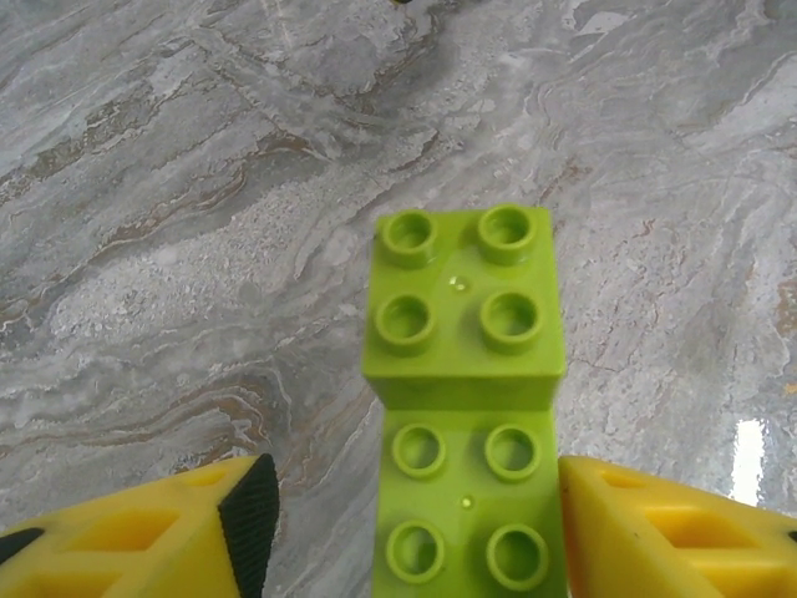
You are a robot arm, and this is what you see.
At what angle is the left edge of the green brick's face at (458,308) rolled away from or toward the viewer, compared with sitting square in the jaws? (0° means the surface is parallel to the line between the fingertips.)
away by 7°

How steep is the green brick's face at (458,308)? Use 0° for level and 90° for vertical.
6°

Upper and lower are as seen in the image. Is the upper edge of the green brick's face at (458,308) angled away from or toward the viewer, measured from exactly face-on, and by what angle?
away by 23°

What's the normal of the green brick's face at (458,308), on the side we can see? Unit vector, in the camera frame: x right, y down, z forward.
(-0.16, -0.41, -0.90)

